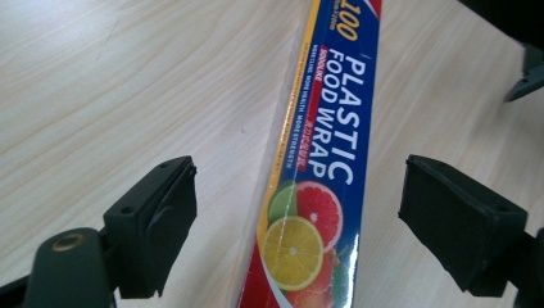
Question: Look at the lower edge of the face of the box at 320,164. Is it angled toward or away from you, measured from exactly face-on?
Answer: Toward

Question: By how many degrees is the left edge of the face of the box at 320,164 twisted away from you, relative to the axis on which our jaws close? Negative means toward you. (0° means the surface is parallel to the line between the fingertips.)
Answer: -13

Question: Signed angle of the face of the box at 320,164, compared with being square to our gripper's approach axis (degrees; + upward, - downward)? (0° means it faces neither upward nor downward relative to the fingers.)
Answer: 38

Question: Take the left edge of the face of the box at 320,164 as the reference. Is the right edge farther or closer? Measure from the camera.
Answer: Farther

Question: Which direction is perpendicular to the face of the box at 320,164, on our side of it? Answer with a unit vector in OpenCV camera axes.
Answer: (0.23, -0.34, -0.91)

